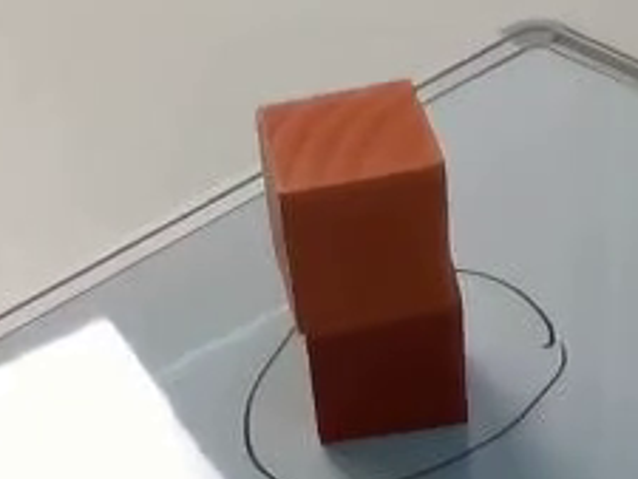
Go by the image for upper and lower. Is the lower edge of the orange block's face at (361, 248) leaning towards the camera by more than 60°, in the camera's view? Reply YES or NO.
NO

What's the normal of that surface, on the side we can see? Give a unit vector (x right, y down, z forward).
x=0.12, y=0.57, z=-0.81

